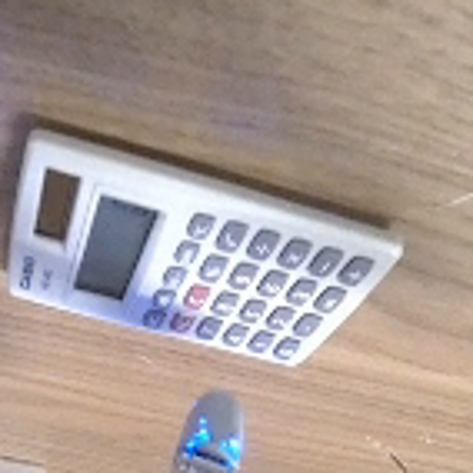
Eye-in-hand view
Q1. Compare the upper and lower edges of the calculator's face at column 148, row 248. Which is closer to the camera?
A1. upper

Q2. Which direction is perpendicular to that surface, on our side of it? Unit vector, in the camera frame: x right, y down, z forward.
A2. (-0.05, 0.77, -0.64)

